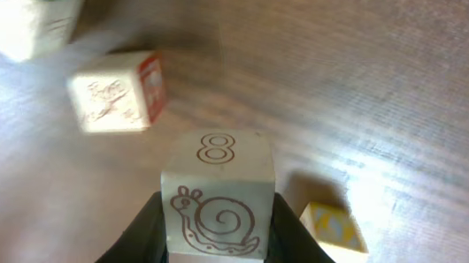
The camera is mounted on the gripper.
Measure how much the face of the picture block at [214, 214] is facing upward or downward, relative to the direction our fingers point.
5° upward
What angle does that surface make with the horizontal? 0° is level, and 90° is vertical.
6°
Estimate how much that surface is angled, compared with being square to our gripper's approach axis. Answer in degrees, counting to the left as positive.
6
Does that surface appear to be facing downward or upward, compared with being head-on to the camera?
Downward
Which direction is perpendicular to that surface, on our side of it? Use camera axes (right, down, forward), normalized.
(-0.05, 0.42, -0.91)
